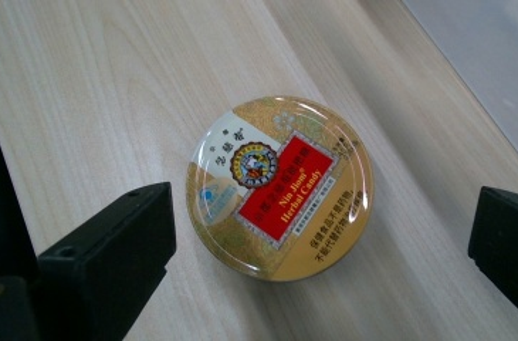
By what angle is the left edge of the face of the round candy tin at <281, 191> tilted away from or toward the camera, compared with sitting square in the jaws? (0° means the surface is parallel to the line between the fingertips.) away from the camera by 2°
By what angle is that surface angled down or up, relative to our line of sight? up by 11°
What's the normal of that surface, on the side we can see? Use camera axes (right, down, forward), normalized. (-0.12, -0.25, -0.96)
